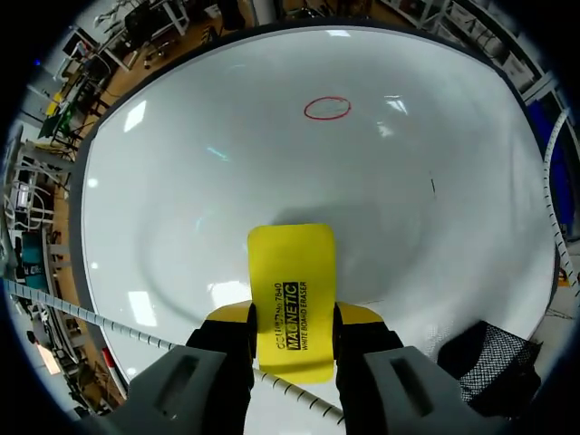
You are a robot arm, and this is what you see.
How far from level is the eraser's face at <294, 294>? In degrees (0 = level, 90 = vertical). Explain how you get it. Normal (right, down, forward): [-0.06, -0.16, -0.99]
Up: [-0.10, -0.10, -0.99]
Result: 4 degrees
